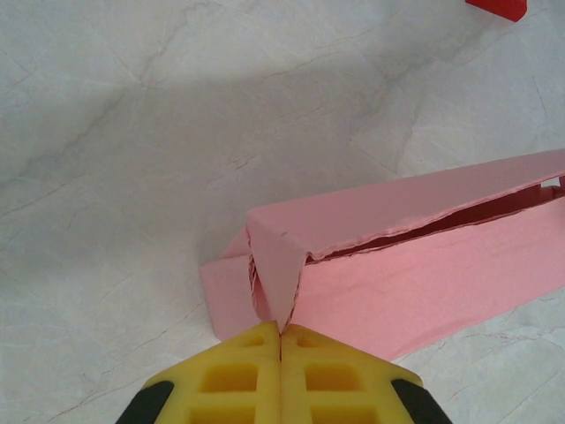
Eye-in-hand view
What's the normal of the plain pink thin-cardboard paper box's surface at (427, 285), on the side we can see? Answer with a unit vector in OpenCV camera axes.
x=0.38, y=0.26, z=-0.89
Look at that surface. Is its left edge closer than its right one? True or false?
true
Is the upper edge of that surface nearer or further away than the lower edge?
nearer
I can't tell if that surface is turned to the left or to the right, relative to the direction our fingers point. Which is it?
to the right
